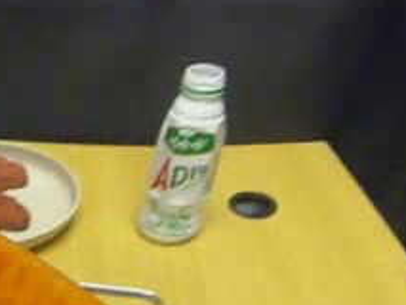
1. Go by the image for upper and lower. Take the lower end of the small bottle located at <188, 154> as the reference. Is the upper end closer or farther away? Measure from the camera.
closer
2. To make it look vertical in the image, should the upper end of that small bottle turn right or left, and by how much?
turn it left by 13°
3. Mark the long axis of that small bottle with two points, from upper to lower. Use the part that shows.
<205, 64> and <164, 243>
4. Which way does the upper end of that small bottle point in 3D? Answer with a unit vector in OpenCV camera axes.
(0.16, -0.89, -0.42)
